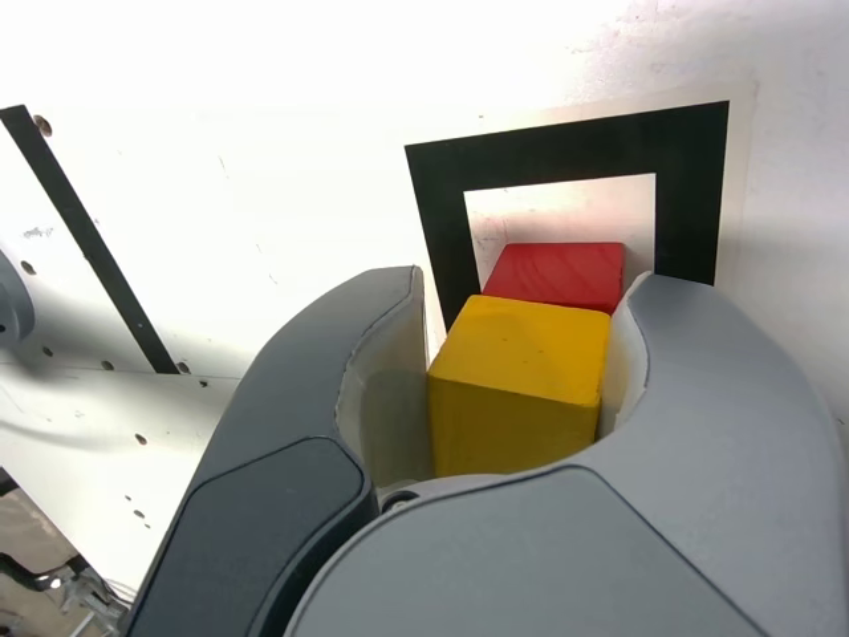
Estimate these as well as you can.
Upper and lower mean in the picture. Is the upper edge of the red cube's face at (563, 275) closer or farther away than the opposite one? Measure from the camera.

Farther away.

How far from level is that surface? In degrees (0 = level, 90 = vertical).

89°.

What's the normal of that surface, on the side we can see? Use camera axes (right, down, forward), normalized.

x=-0.16, y=-0.85, z=-0.50

